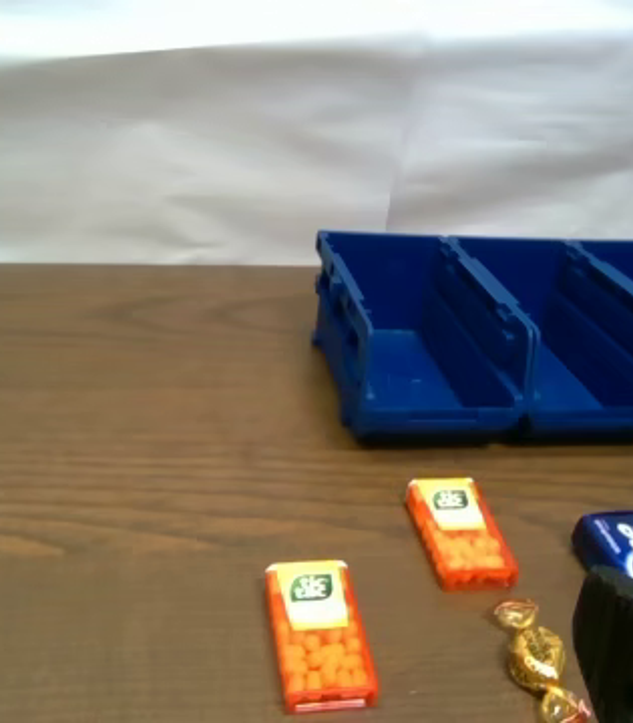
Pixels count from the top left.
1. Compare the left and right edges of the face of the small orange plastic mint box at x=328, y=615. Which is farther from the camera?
The right edge
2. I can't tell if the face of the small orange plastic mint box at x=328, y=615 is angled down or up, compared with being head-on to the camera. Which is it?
Up
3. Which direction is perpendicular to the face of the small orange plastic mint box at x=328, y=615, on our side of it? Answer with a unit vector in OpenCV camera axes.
x=0.10, y=-0.82, z=-0.57
